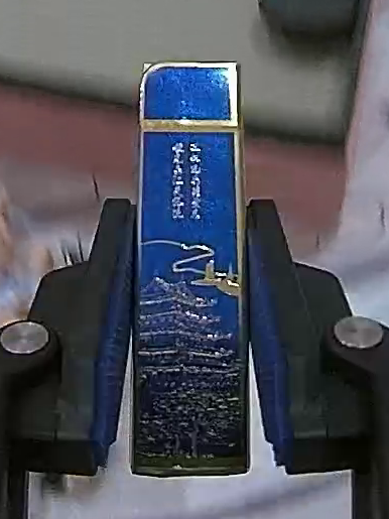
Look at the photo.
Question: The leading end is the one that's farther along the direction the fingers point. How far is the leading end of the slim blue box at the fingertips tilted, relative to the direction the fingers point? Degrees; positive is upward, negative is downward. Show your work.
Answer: Ends: upper (x=192, y=63); lower (x=185, y=475)
Axis, lower to upper (right, down, forward): [0.01, -0.97, 0.25]
Fingers: [-0.02, -0.54, 0.84]
Result: 43

